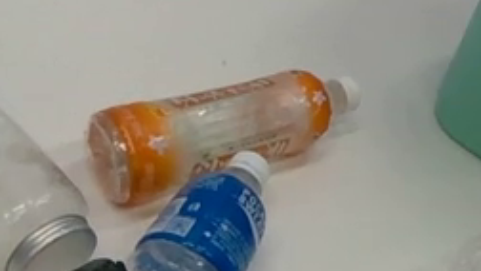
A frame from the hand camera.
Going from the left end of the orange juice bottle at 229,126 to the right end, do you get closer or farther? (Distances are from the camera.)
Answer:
farther
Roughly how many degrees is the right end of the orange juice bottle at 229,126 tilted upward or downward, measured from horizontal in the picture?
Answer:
upward by 15°
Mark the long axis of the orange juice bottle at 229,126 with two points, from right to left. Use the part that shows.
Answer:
359,91 and 93,163
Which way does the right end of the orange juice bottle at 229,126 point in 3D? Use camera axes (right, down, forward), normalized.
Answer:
x=0.82, y=-0.24, z=0.52
